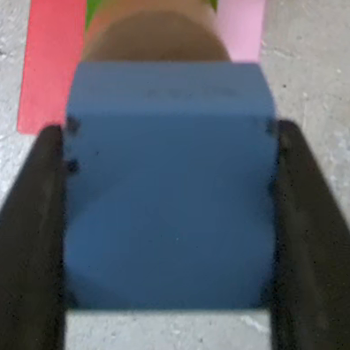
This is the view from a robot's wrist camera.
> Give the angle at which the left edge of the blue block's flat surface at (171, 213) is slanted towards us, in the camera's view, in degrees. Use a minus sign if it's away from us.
2
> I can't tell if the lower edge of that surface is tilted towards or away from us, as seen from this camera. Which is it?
Away
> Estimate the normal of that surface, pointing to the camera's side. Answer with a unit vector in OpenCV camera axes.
(0.03, 0.40, -0.92)
